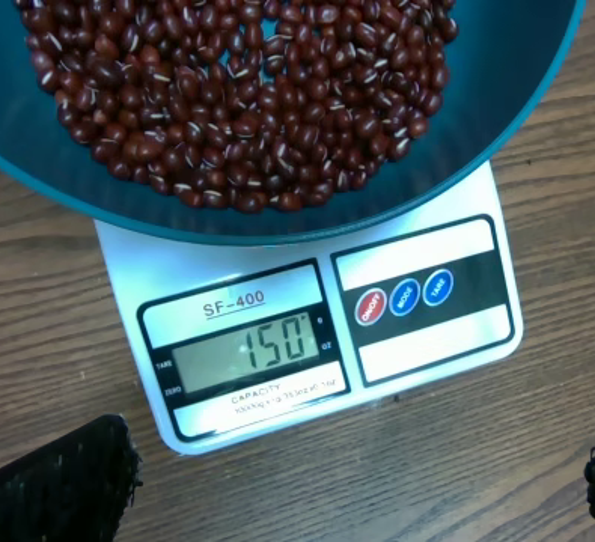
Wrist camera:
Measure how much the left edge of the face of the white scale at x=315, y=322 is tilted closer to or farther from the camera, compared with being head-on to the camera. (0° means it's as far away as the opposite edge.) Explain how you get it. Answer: Normal (right, down, forward): (0.05, 0.10, -0.99)
Result: 5° closer to the camera
